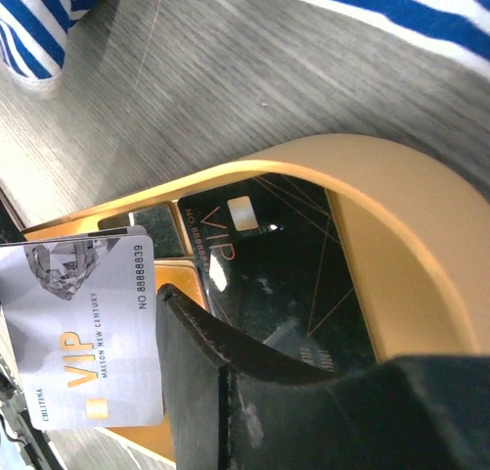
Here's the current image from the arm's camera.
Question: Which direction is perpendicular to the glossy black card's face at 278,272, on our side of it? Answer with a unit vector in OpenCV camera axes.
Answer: [-0.53, 0.32, -0.78]

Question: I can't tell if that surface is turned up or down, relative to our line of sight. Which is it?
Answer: down

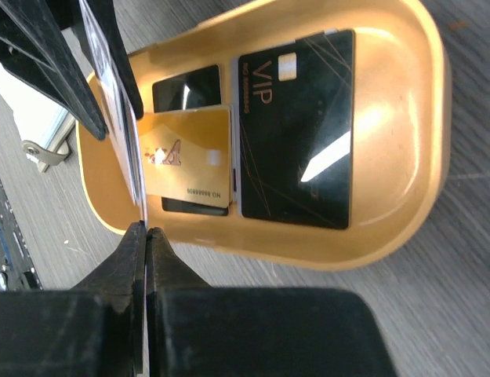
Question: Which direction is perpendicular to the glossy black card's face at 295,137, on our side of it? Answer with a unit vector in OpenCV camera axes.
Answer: [-0.49, 0.14, -0.86]

